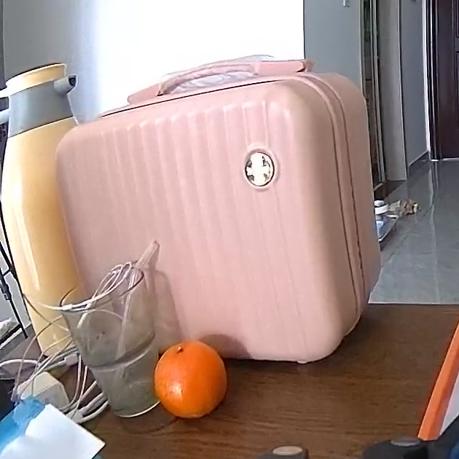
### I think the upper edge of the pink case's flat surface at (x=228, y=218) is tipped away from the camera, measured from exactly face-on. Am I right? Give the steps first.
Normal (right, down, forward): [-0.48, 0.35, -0.81]
Result: No

